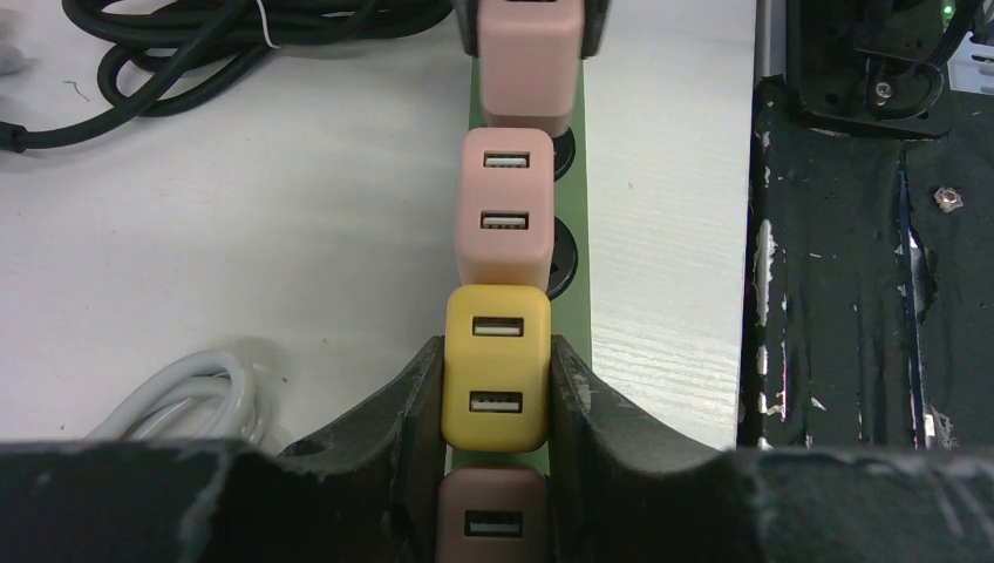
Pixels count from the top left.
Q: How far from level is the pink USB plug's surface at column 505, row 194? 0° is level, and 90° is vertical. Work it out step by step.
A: Normal (right, down, forward): [0.00, -0.32, -0.95]
Up: [0.01, -0.32, -0.95]
Result: 1°.
